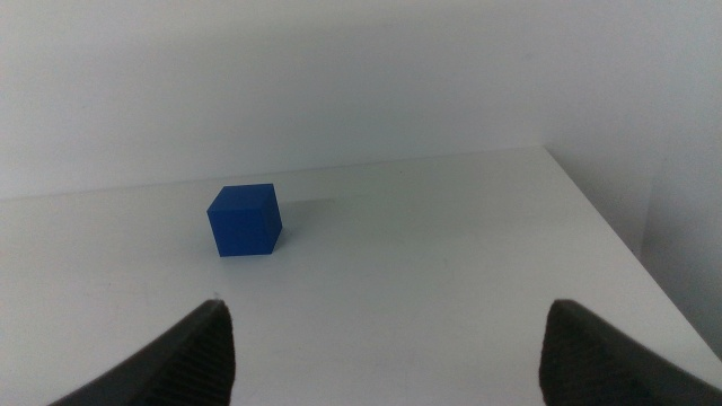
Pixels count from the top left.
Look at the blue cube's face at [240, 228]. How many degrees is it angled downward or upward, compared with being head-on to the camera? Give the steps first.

Normal (right, down, forward): [0.01, 0.53, -0.85]
Result: 36° down

